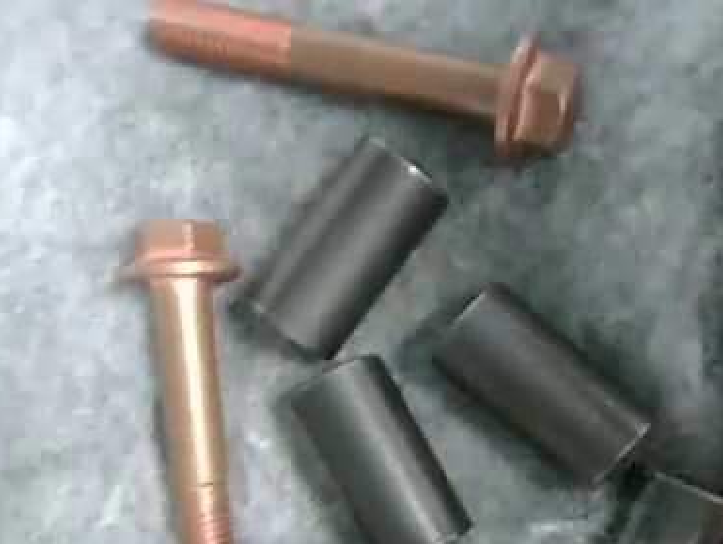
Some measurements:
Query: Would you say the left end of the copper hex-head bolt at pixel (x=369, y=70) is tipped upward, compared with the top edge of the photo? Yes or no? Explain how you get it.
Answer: Ends: left (x=148, y=27); right (x=577, y=111)
Result: Yes
